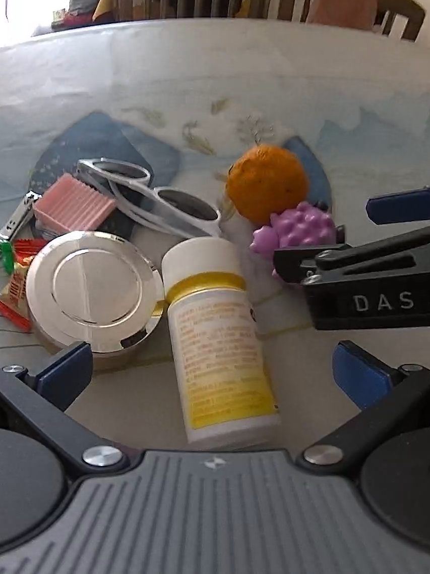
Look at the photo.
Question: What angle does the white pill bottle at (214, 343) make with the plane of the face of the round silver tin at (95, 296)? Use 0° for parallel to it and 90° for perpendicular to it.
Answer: 2 deg

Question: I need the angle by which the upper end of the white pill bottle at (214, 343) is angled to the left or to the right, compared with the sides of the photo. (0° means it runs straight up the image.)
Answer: Left by 9 deg

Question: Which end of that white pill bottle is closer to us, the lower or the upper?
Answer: Lower

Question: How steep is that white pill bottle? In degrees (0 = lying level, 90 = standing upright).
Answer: 1 deg

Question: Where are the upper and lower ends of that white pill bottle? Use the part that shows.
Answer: (198, 237) and (231, 448)

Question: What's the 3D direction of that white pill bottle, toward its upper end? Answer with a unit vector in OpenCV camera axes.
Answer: (-0.14, -0.86, 0.49)

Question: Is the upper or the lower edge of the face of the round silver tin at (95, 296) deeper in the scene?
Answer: Upper

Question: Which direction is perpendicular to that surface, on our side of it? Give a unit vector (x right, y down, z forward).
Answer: (0.35, -0.48, -0.80)

